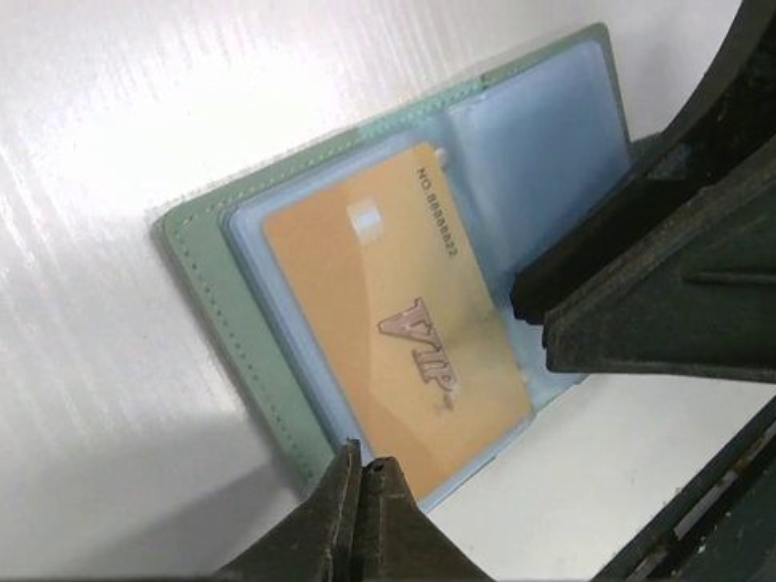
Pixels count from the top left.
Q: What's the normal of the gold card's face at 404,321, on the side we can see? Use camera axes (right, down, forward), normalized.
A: (0.52, -0.06, -0.85)
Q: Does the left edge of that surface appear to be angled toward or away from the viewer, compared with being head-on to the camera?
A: toward the viewer
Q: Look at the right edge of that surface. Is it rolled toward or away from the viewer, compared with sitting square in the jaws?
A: away from the viewer
